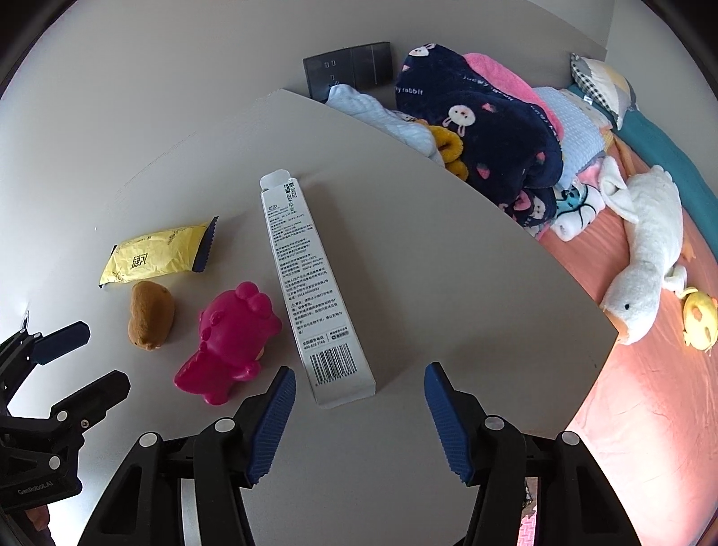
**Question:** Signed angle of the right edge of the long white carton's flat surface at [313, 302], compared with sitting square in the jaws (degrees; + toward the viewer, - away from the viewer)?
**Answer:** 4

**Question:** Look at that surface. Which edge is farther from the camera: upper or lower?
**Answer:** Upper.

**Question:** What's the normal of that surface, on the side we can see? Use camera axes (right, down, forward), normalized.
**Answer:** x=-0.06, y=-0.50, z=-0.86

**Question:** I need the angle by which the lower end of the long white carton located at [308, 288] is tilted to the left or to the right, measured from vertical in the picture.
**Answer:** 17° right.

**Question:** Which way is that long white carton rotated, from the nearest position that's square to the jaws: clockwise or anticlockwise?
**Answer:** Anticlockwise.

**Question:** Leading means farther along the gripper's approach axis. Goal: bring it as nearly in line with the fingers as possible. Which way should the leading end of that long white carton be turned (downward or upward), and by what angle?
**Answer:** Turn it 49° down.

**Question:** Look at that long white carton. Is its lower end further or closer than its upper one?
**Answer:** Closer.

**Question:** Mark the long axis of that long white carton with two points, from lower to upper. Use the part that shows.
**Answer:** [347, 404] and [275, 171]

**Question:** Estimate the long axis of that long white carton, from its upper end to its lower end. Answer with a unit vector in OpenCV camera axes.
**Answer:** x=0.34, y=0.80, z=-0.49

